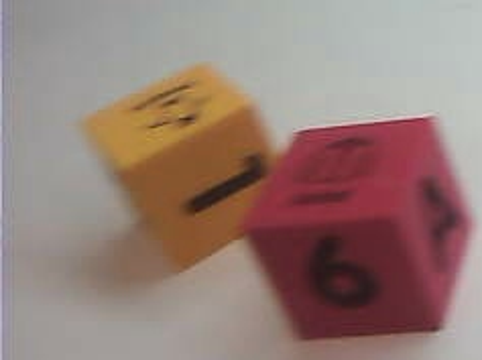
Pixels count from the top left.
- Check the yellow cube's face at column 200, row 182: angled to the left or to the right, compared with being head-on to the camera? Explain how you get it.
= Normal (right, down, forward): [0.37, 0.38, -0.85]
Result: To the right.
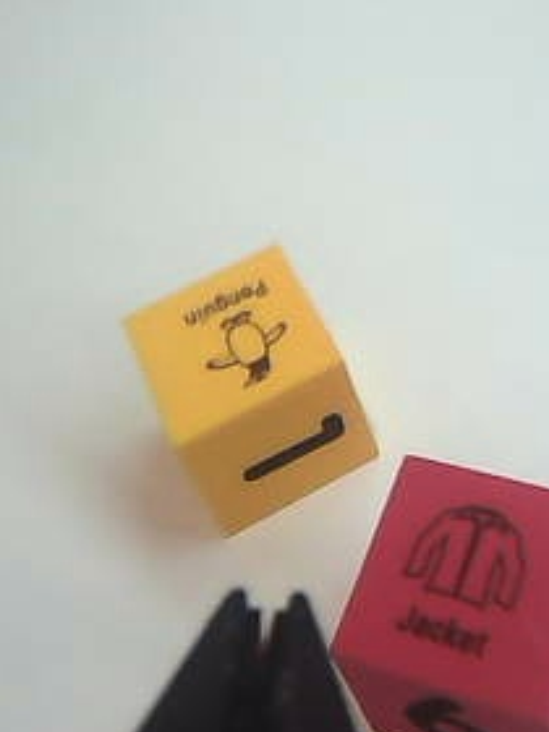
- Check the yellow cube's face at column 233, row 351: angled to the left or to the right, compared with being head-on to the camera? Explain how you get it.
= Normal (right, down, forward): [-0.26, -0.57, -0.78]
Result: To the left.
